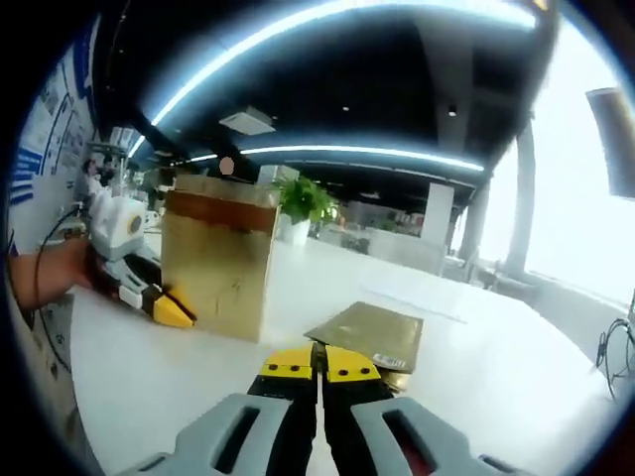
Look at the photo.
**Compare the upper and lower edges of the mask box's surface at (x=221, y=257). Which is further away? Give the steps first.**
Normal (right, down, forward): (0.13, 0.17, -0.98)
Result: Lower.

